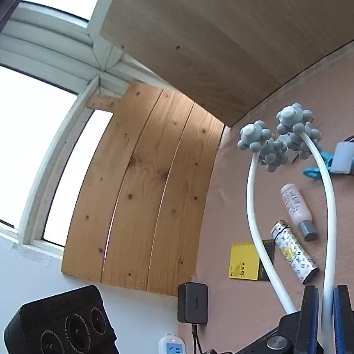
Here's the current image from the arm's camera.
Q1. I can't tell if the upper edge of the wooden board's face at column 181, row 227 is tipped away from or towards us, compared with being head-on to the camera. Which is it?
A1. away from us

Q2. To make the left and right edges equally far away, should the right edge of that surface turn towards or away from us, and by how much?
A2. turn it towards us by 5 degrees

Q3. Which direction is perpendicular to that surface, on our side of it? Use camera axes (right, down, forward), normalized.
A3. (0.08, -0.37, -0.93)

